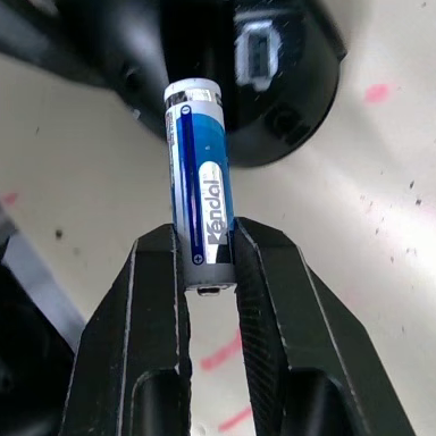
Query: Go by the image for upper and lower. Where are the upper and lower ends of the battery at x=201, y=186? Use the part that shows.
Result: x=190, y=78 and x=212, y=293
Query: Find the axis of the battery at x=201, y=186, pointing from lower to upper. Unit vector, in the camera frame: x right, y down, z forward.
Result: [-0.10, -0.96, 0.25]
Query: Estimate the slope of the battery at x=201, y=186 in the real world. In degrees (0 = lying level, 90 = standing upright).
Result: 21°
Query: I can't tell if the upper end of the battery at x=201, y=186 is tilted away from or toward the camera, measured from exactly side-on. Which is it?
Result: Away from the camera
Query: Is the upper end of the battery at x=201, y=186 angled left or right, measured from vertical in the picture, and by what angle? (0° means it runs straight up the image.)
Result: Left by 6°
